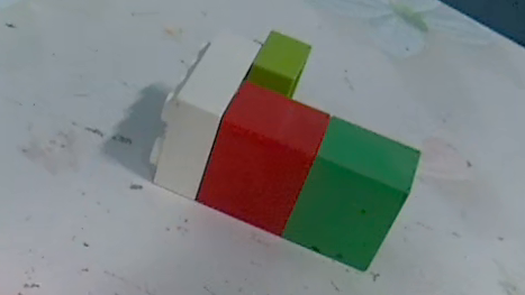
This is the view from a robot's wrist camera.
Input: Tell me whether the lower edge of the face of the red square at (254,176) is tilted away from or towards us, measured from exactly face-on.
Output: Away.
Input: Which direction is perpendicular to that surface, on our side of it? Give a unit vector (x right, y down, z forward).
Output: [-0.20, 0.38, -0.90]
